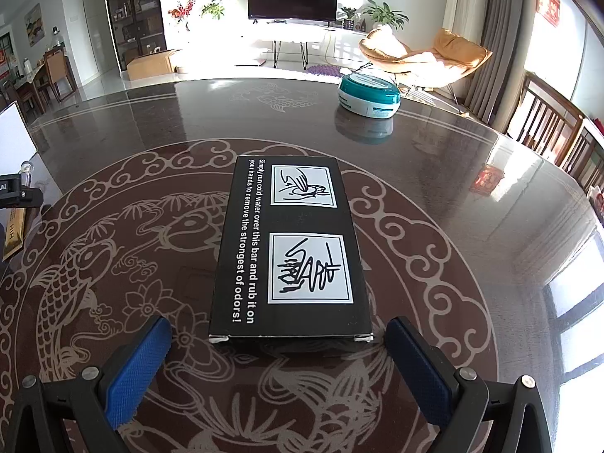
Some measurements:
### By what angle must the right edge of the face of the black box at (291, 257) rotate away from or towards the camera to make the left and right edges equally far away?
Turn it 3° towards the camera

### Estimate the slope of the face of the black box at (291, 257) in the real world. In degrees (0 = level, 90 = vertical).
0°

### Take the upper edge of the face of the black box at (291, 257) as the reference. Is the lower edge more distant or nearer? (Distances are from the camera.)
Nearer

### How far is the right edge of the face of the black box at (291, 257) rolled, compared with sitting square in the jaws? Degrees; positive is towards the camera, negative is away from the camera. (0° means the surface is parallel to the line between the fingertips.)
0

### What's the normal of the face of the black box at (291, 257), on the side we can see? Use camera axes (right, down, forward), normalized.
(0.07, -0.64, -0.77)

